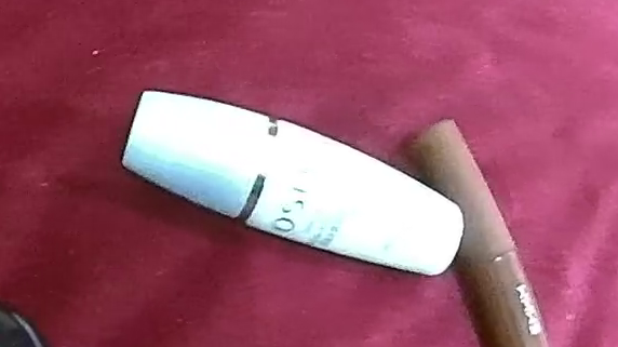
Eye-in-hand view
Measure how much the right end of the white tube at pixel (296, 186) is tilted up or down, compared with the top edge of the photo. down by 20 degrees
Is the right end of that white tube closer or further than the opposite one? further
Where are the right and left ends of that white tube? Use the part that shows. (457, 248) and (130, 129)
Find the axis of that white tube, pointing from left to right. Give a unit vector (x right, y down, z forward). (0.92, 0.32, 0.25)
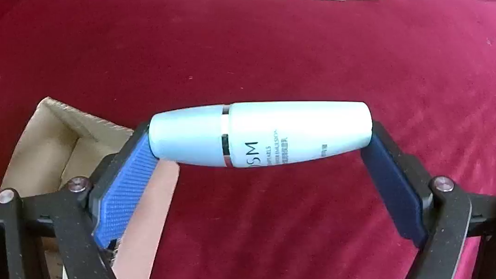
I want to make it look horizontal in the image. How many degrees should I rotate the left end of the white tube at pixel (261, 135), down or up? turn it up by 4 degrees
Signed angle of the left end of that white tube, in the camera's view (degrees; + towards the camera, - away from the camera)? -3
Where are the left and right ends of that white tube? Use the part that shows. (149, 137) and (371, 123)
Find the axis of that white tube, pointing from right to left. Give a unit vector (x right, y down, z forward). (-0.99, 0.06, 0.09)
